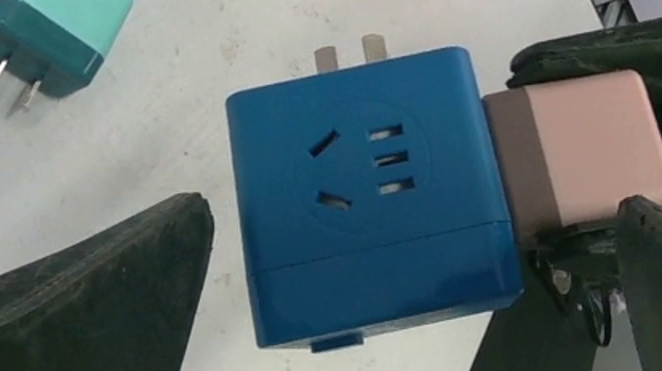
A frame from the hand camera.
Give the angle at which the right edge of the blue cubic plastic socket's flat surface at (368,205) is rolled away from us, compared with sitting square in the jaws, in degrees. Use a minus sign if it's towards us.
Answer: 0
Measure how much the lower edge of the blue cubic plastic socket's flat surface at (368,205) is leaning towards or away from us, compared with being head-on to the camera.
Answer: 9 deg towards us
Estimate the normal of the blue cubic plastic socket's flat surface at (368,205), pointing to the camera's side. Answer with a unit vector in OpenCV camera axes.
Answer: x=-0.15, y=-0.18, z=-0.97
